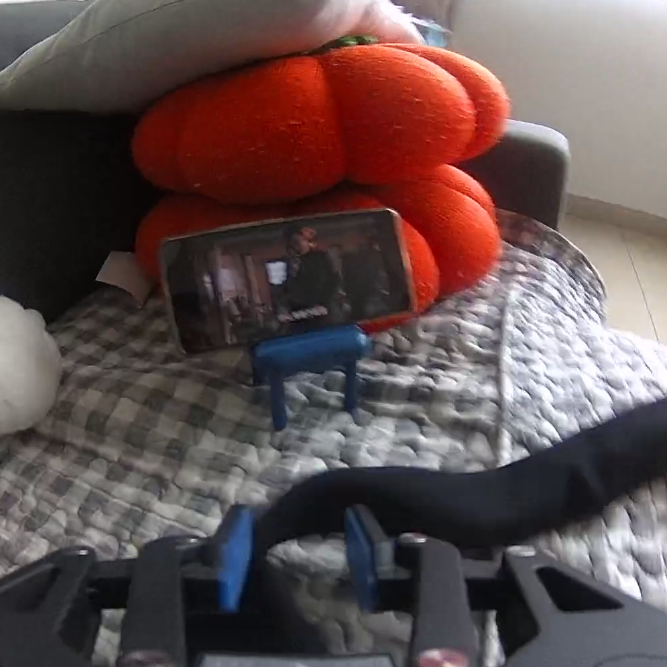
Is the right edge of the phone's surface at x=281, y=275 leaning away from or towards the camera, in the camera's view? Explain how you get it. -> Normal (right, down, forward): (0.34, 0.00, -0.94)
Result: Away
